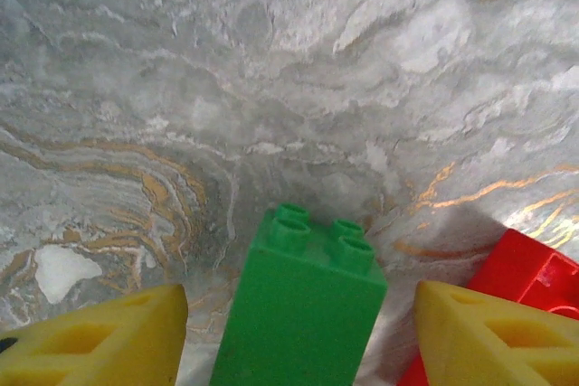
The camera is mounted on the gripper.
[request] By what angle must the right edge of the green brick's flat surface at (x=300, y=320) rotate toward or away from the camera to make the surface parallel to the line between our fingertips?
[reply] Turn it 1 deg toward the camera
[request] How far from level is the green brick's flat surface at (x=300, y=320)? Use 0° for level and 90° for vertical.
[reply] 2 deg
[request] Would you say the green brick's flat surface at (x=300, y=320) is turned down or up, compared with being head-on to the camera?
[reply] Down
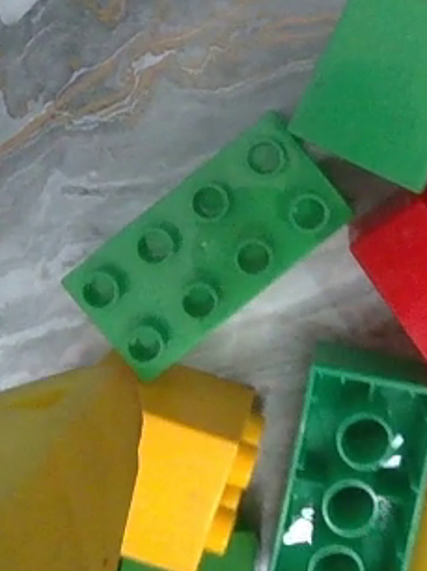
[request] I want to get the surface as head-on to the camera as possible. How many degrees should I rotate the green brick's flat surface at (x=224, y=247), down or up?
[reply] Turn it 10 deg up
